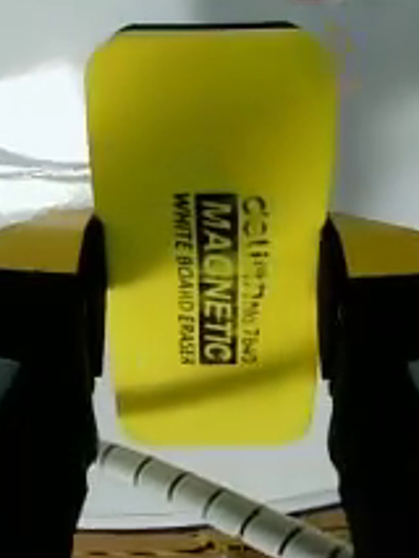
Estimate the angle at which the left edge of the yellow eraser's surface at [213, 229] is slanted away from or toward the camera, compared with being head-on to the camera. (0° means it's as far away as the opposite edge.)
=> away from the camera by 2°
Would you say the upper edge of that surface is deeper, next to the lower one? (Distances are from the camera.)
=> no
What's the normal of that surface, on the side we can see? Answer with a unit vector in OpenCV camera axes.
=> (-0.04, 0.50, -0.87)
